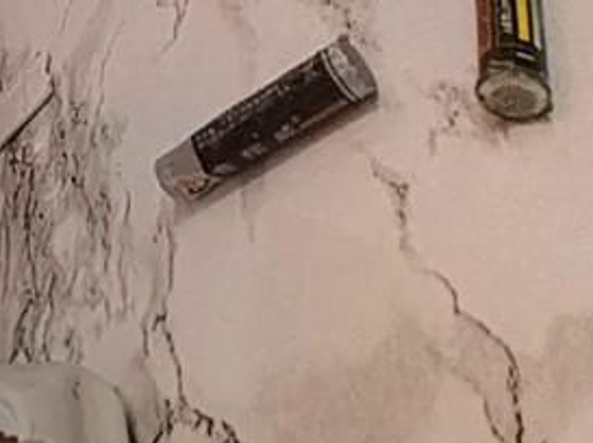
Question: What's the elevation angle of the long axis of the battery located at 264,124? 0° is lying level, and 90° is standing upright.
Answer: 1 deg.

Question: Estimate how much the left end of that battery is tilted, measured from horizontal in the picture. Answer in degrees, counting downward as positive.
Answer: 31

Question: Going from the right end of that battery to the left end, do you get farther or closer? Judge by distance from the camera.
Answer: Farther.

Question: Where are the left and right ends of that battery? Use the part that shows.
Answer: 164,187 and 367,64

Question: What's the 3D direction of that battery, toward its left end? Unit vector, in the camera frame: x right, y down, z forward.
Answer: x=-0.80, y=0.41, z=0.43

